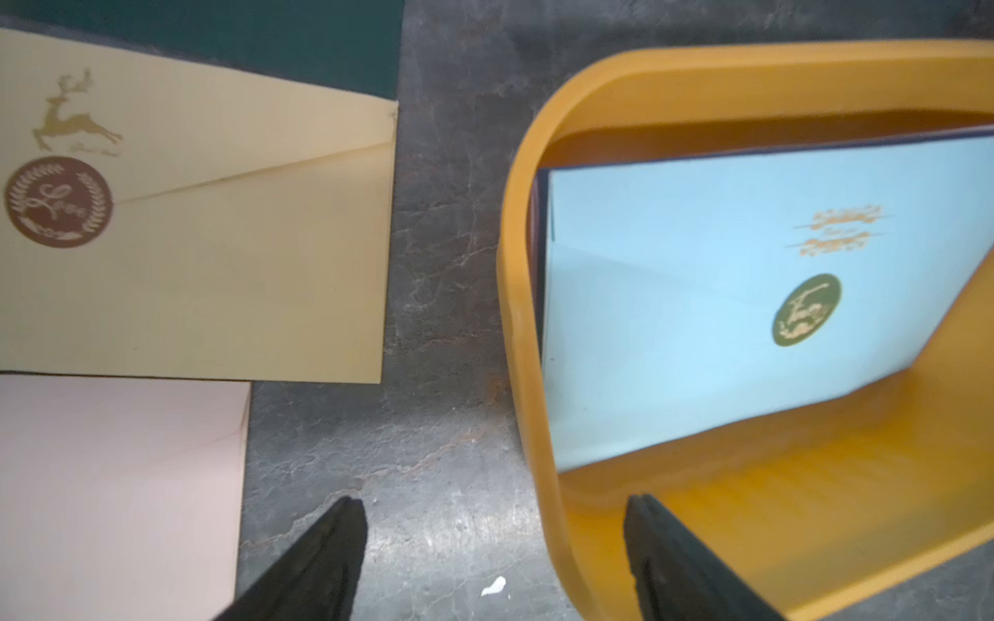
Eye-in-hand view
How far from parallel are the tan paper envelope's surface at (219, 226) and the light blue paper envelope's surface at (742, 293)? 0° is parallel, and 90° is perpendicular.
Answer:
23°
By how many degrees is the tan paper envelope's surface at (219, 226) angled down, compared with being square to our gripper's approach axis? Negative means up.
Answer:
-26
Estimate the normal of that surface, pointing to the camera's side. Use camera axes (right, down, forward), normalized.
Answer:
[0.22, 0.00, -0.98]
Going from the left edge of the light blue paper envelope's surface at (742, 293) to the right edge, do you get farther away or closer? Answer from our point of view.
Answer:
Farther away
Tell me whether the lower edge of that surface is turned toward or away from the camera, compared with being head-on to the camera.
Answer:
Away
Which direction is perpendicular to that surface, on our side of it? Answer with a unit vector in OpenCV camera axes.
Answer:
[0.28, 0.39, -0.88]
